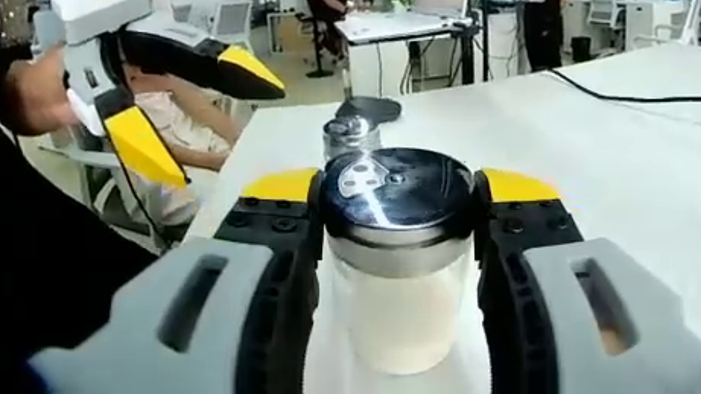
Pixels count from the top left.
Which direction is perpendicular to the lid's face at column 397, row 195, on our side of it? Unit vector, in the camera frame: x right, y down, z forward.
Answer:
(-0.03, -0.75, -0.66)
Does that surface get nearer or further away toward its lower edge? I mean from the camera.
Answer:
Nearer.
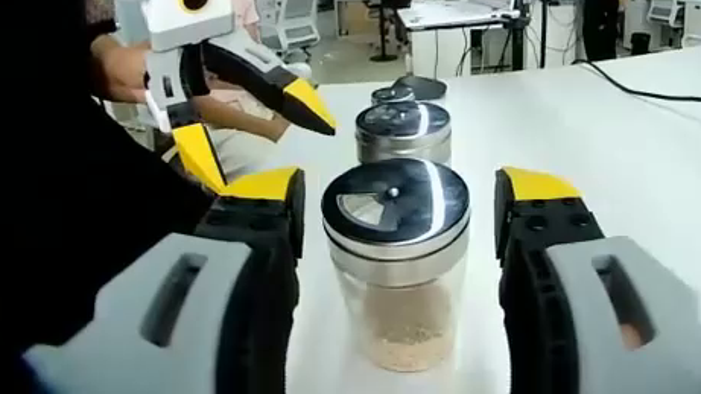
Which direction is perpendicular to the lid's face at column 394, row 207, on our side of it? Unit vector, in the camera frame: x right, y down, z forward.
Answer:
(-0.16, -0.70, -0.69)
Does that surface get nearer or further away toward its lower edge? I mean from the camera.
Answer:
Nearer.
